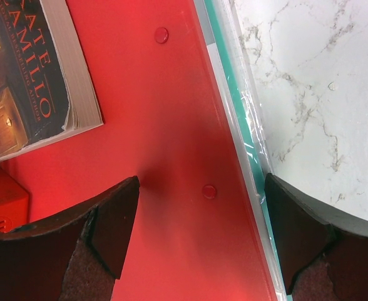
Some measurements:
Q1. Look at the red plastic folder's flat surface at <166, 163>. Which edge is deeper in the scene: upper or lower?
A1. lower

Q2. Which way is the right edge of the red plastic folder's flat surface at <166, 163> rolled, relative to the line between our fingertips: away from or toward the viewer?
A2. toward

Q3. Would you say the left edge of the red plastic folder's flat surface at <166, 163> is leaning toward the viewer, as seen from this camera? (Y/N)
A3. N

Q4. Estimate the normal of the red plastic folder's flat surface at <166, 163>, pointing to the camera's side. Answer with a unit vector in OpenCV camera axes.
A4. (-0.39, 0.18, -0.91)

